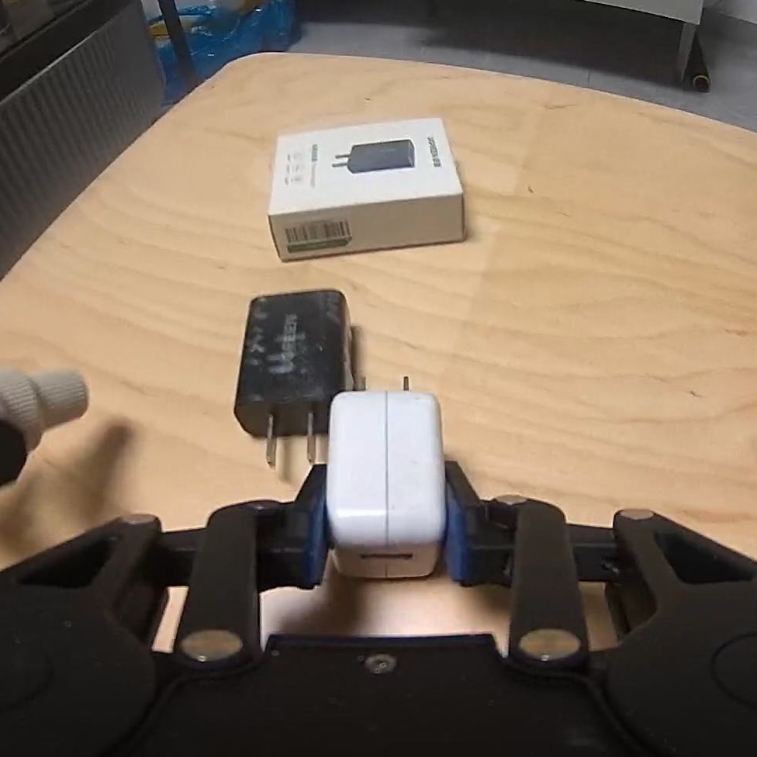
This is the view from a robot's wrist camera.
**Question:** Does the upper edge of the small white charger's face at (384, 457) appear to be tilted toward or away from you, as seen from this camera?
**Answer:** away

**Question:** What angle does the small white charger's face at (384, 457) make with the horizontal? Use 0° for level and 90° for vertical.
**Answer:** 6 degrees

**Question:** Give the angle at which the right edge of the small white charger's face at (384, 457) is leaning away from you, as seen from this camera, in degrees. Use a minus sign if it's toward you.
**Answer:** 0

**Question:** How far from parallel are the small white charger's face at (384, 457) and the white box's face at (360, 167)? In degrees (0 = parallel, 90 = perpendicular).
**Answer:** 5 degrees

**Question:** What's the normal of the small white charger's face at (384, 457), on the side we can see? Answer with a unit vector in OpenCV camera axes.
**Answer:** x=-0.01, y=-0.56, z=-0.83

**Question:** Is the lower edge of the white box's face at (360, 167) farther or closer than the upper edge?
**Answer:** closer

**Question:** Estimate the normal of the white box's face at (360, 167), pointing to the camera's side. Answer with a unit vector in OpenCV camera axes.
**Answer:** x=-0.10, y=-0.53, z=-0.84

